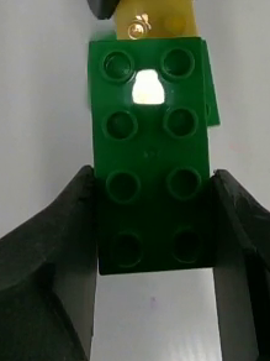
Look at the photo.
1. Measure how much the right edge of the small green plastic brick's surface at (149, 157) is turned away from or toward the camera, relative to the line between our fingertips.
Away by 2 degrees.
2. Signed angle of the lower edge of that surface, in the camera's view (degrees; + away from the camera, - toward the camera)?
1
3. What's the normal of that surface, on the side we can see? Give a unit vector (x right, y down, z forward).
[-0.02, 0.07, -1.00]
